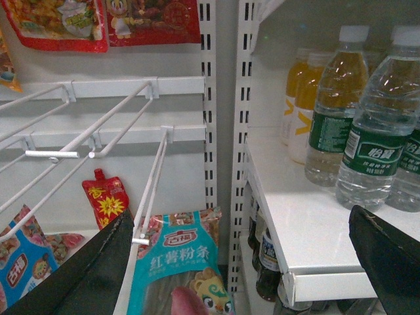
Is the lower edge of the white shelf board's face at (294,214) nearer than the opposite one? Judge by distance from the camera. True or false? true
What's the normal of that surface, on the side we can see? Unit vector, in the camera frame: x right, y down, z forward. x=-0.03, y=-0.89, z=-0.46
